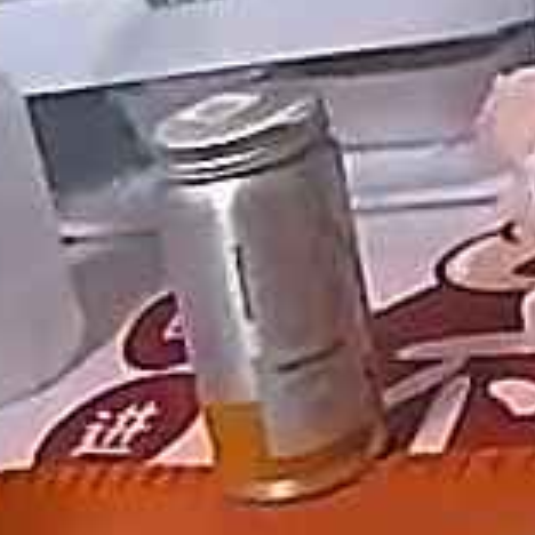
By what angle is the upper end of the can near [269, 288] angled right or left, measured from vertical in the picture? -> 10 deg left
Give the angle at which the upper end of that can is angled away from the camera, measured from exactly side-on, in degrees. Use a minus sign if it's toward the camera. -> -18
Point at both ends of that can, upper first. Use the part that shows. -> [236, 82] and [308, 494]
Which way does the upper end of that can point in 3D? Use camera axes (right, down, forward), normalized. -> [-0.20, -0.93, -0.30]
